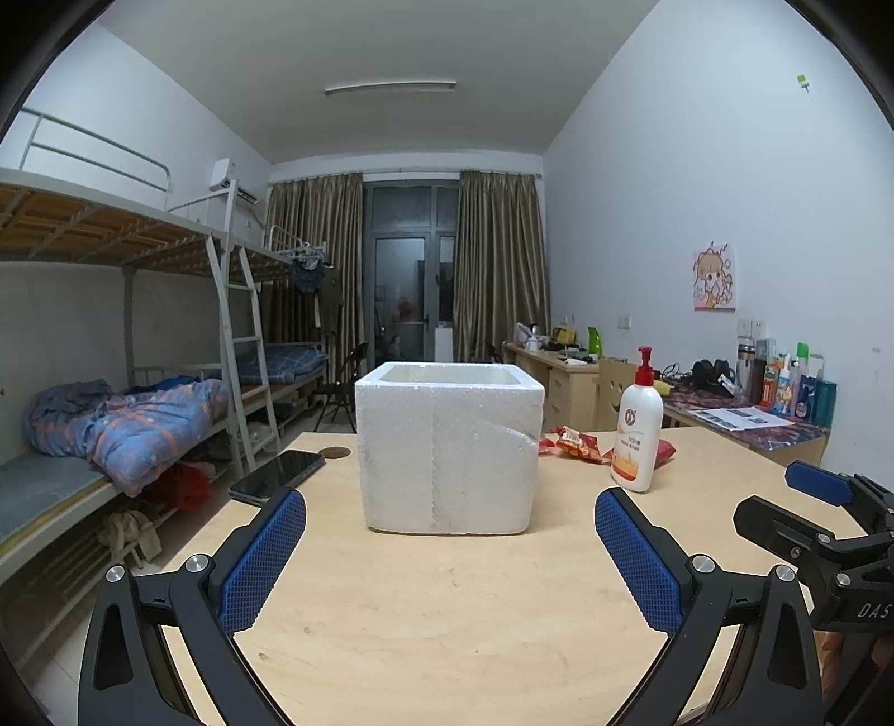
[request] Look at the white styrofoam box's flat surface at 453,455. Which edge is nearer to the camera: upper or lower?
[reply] Upper.
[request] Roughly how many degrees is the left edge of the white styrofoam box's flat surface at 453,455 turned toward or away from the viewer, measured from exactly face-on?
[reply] 0°.
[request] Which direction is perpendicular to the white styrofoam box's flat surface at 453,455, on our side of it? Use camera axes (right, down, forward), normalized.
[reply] [-0.01, 0.13, -0.99]
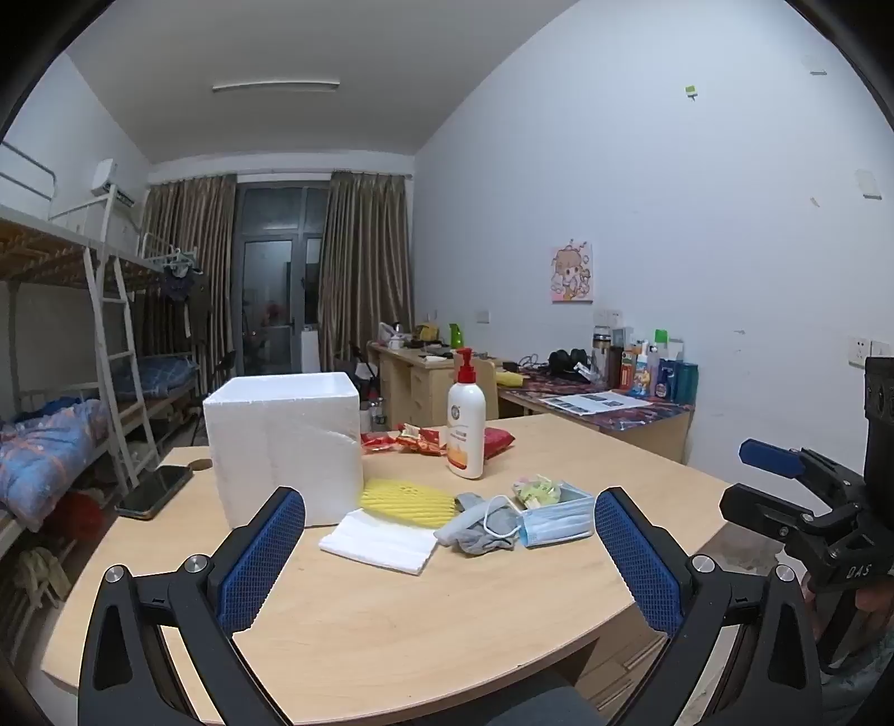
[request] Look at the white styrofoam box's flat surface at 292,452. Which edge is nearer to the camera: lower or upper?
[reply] Upper.
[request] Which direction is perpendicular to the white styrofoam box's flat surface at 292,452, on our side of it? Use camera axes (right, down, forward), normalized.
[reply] [0.36, 0.12, -0.93]
